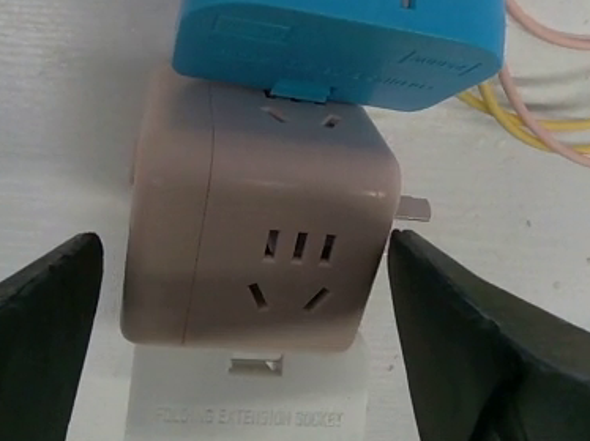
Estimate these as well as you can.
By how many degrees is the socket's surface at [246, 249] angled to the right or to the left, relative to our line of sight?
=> to the right by 11 deg
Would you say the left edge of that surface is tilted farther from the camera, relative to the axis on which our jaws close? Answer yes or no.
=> no
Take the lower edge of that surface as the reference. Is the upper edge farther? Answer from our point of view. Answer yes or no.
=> no
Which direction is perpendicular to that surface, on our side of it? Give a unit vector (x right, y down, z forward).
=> [0.22, 0.55, -0.81]
